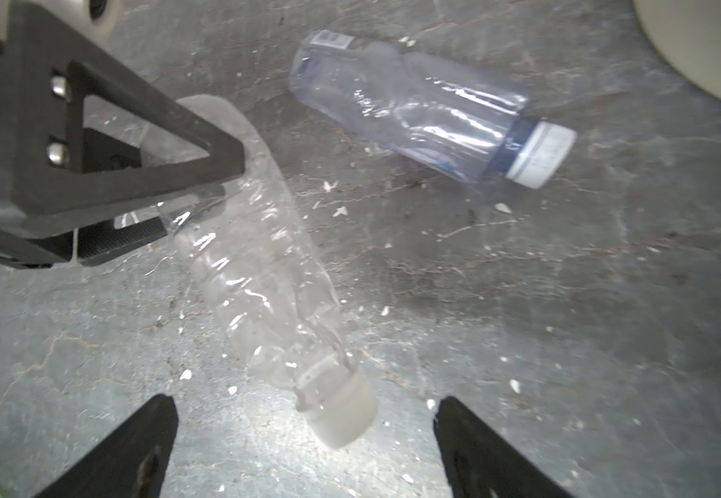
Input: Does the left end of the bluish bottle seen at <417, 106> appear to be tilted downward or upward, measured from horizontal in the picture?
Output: up
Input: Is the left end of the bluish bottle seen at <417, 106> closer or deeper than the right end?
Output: deeper
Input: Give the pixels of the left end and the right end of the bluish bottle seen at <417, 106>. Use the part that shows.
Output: <294, 53> and <559, 167>
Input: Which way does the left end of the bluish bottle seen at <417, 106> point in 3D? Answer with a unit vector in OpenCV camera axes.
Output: [-0.83, -0.53, 0.17]
